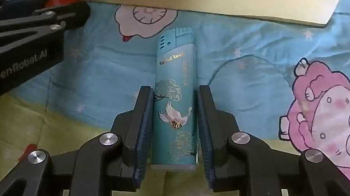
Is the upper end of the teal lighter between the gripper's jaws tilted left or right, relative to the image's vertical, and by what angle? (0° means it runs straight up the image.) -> right by 2°
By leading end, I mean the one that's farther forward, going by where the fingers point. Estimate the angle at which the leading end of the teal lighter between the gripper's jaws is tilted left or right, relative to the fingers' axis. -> right by 1°
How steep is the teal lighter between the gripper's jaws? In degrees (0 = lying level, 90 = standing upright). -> 1°
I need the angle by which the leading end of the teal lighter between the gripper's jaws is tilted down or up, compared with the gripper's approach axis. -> up by 36°
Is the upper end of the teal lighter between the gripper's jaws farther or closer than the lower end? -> farther
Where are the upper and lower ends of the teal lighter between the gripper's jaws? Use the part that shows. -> (177, 27) and (173, 170)
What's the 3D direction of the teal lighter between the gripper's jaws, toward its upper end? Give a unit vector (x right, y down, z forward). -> (0.02, -0.92, 0.39)
